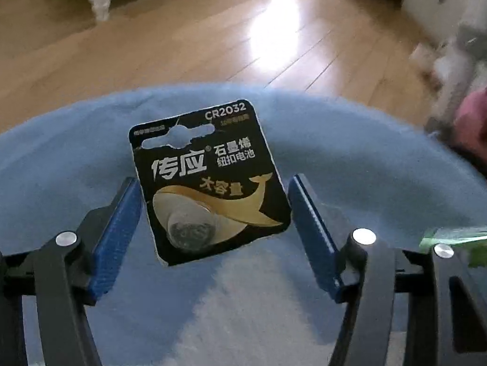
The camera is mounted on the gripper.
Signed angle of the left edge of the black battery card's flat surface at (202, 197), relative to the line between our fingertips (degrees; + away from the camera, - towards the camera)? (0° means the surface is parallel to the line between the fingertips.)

1

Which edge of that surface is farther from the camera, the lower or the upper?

The upper edge

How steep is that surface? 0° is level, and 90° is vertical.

15 degrees

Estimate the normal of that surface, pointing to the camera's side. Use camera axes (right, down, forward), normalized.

x=0.08, y=-0.23, z=-0.97

